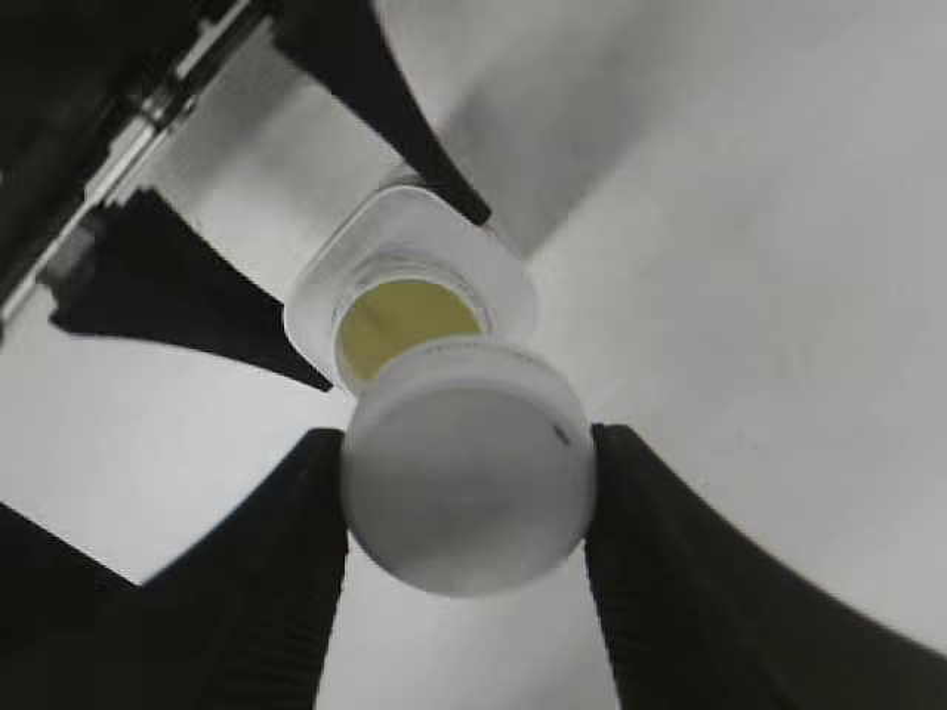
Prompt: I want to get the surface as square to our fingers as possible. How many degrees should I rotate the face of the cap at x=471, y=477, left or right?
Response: Turn it right by 2°.

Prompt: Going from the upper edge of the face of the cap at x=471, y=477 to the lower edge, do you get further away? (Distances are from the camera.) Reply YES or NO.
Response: YES

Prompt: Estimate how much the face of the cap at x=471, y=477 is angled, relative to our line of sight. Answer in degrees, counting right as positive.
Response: 0

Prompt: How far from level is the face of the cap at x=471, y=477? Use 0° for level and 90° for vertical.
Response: 3°.

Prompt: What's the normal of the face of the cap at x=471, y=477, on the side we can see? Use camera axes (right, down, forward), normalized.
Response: (0.00, 0.34, -0.94)

